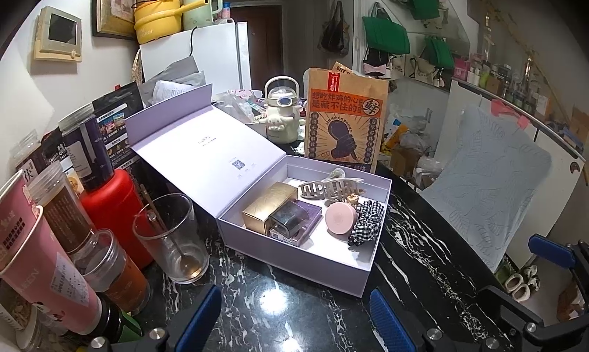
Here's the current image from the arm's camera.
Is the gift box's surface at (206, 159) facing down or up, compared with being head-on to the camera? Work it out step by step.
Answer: Normal (right, down, forward): (0.41, -0.64, -0.65)
Result: up
